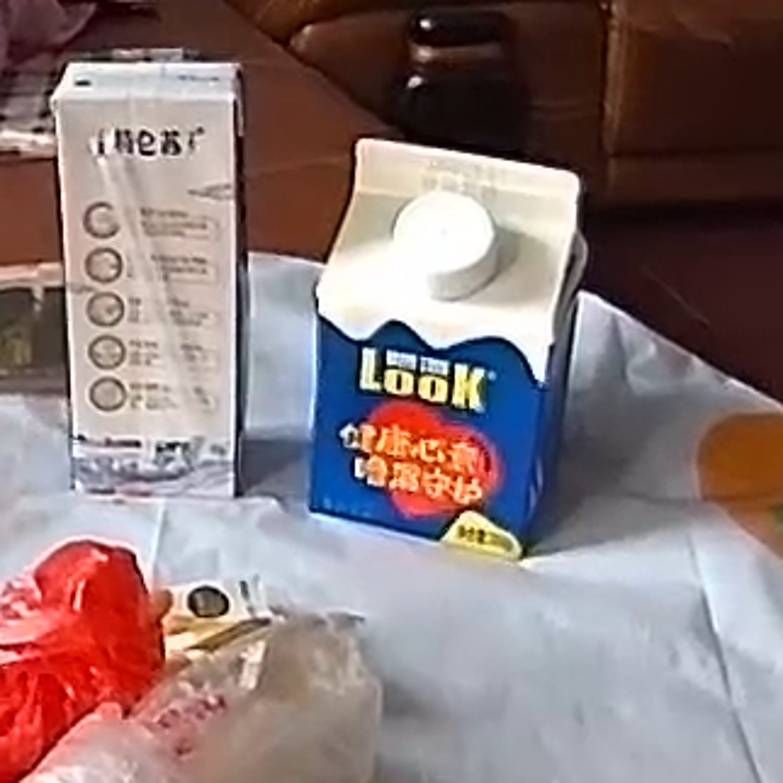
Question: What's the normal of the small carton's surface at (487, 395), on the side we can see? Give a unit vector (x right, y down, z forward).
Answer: [-0.26, 0.42, -0.87]

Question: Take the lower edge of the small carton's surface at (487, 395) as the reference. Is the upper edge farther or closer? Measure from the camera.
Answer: closer

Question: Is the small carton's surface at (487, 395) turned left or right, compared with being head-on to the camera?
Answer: left

